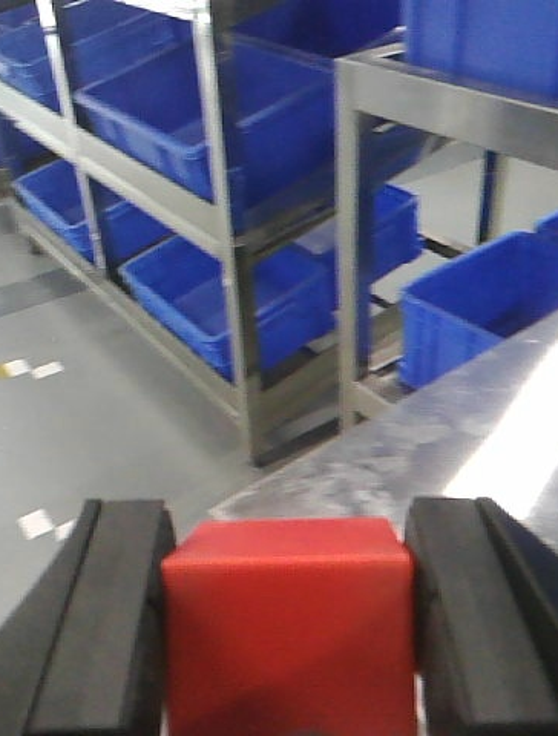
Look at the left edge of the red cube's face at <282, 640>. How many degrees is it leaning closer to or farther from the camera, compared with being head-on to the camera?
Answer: 1° closer
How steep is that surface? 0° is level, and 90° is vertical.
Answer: 70°
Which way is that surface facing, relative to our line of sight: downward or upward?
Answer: Down
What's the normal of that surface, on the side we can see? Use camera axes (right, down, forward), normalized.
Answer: x=0.01, y=0.22, z=-0.97
